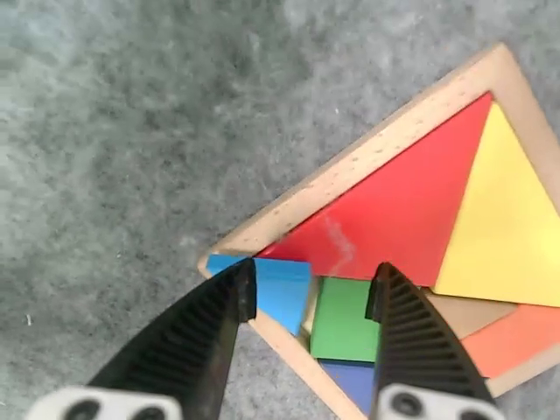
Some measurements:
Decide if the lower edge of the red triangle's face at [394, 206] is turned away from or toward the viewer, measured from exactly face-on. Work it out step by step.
Normal (right, down, forward): (-0.04, 0.31, -0.95)
Result: Away from the viewer.

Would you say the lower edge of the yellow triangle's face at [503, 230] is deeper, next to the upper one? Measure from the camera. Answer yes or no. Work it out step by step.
Normal (right, down, forward): (0.01, 0.33, -0.94)
Result: Yes.

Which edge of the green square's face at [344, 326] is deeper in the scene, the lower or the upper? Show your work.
Normal (right, down, forward): (-0.03, 0.30, -0.95)
Result: The lower edge.

